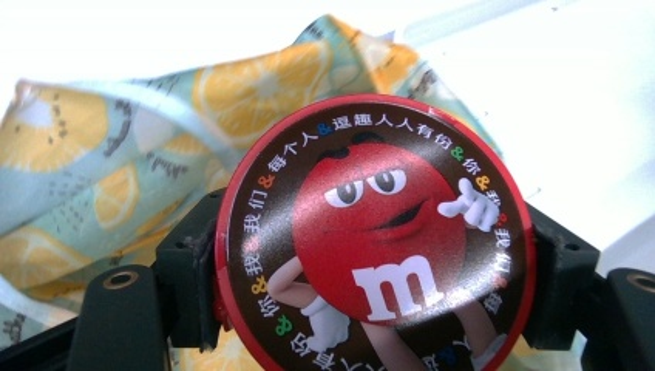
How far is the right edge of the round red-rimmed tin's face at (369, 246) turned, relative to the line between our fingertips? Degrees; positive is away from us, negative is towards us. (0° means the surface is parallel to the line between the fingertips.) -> 3
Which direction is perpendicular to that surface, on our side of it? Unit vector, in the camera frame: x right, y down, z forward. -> (0.05, -0.21, -0.98)
